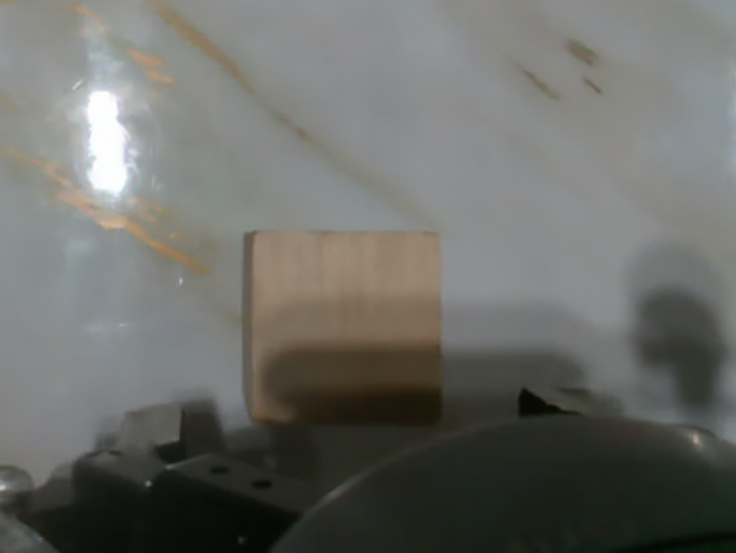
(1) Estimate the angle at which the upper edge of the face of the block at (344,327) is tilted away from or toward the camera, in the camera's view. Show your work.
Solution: Normal (right, down, forward): x=0.21, y=0.02, z=-0.98
Result: 5° toward
